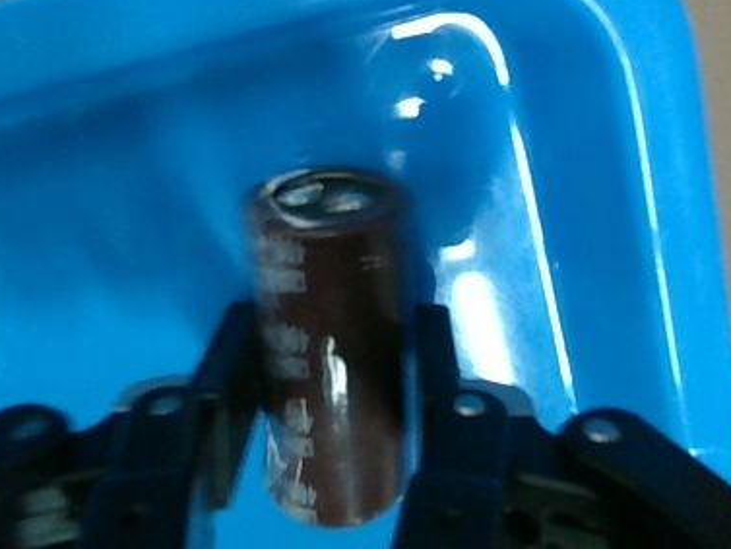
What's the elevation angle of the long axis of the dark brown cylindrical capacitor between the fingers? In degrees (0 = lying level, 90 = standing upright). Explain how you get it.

Ends: upper [320, 170]; lower [338, 525]
Axis, lower to upper (right, down, forward): x=-0.04, y=-0.91, z=-0.41
Up: x=0.08, y=0.46, z=-0.88
Result: 4 deg

